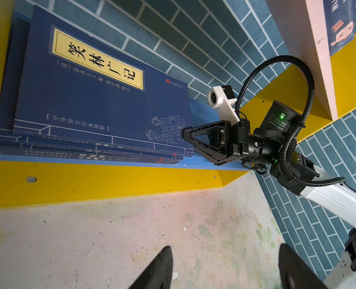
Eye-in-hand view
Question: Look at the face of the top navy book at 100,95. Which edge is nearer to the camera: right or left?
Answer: the left edge

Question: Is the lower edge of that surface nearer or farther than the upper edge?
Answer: nearer

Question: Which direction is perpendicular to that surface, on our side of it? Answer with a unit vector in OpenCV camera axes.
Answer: (0.53, -0.36, -0.77)

